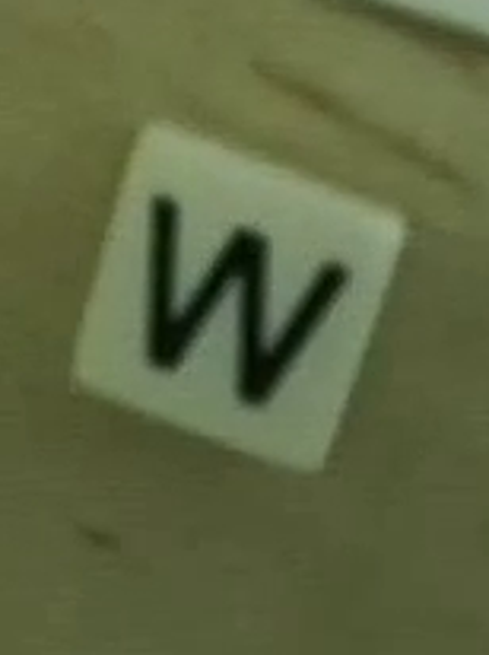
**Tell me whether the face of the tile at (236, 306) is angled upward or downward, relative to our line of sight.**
Down.

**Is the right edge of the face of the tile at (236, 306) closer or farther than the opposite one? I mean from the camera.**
Closer.

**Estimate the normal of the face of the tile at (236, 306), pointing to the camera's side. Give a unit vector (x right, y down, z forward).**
(-0.20, 0.24, -0.95)

